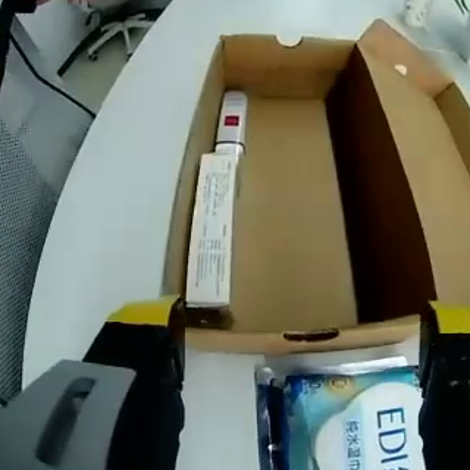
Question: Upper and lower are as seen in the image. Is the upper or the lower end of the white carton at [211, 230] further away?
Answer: upper

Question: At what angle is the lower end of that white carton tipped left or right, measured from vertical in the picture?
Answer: 5° left

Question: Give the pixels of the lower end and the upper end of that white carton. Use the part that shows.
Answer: [207, 307] and [219, 153]

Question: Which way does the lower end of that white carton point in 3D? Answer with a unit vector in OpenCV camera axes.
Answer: [-0.04, 0.90, -0.43]

